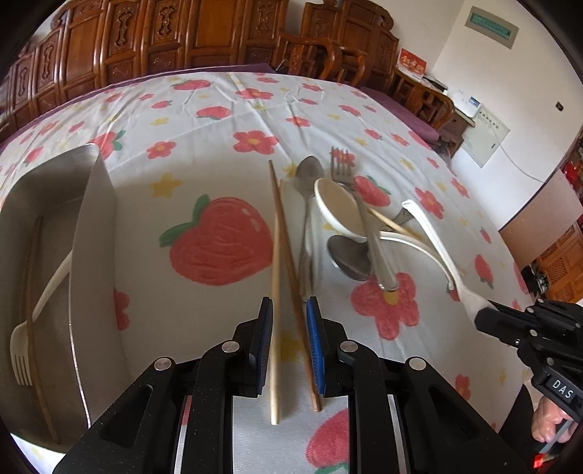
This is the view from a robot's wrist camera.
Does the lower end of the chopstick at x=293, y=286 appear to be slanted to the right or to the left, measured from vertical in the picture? to the right
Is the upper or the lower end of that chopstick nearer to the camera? the lower end
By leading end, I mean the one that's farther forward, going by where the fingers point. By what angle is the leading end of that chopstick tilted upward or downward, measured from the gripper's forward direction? 44° upward
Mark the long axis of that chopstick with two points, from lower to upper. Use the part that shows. x=317, y=411 and x=270, y=160
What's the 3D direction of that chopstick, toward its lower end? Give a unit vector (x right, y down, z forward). (0.17, 0.82, -0.55)
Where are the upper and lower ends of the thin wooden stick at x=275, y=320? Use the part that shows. x=277, y=214 and x=275, y=424
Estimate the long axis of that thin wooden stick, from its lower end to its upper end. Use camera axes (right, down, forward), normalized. (-0.01, -0.81, 0.59)
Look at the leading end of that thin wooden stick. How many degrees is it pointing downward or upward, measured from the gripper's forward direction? 41° upward
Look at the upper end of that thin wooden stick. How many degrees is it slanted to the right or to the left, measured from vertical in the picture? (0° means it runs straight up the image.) 1° to the right
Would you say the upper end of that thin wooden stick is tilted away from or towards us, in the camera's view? away from us
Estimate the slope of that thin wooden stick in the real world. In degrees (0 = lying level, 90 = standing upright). 0°
